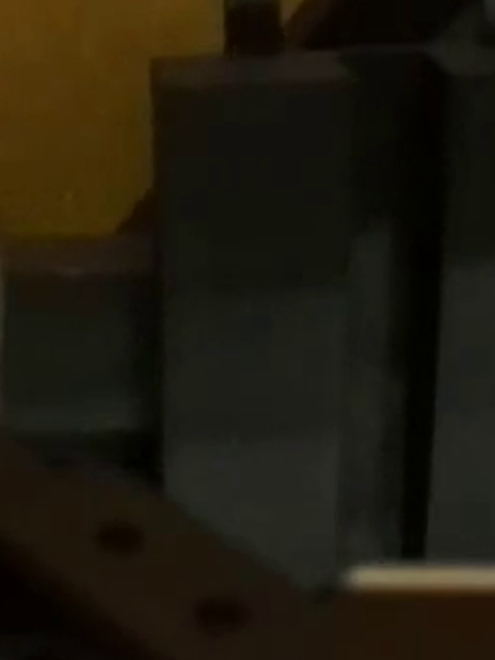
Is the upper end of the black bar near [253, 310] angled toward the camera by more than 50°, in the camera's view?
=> no
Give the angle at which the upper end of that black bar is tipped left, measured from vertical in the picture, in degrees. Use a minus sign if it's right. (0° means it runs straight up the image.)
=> 1
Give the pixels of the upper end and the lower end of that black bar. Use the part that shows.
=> [249, 56] and [258, 581]
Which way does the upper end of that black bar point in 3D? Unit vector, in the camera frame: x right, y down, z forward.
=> (-0.01, -0.88, -0.47)
